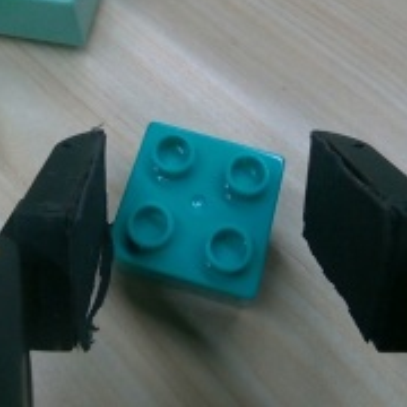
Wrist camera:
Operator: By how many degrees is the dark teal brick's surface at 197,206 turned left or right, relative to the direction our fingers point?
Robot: Left by 3°
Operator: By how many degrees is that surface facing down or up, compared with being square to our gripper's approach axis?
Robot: Up by 40°
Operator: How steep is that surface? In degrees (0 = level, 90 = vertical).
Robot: 2°
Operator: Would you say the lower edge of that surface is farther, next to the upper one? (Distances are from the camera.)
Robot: No
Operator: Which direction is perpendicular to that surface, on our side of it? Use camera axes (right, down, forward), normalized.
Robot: [0.04, -0.25, -0.97]
